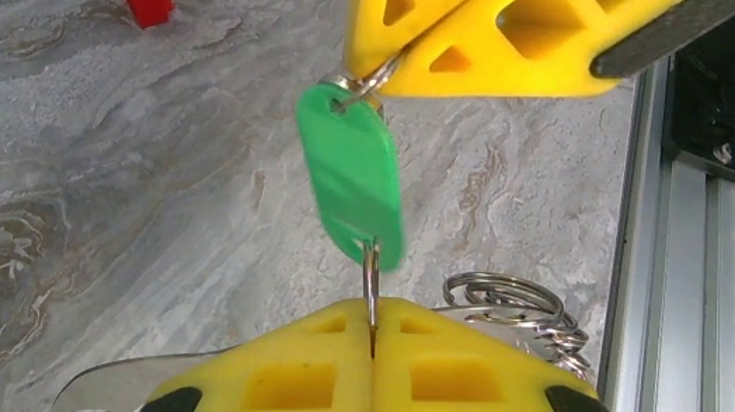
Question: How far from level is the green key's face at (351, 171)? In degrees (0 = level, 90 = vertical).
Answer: 81 degrees.

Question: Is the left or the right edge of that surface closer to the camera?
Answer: The right edge.

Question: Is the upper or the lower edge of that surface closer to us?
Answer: The upper edge.

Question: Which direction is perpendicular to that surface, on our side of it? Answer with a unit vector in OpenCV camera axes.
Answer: (-0.54, 0.61, -0.58)

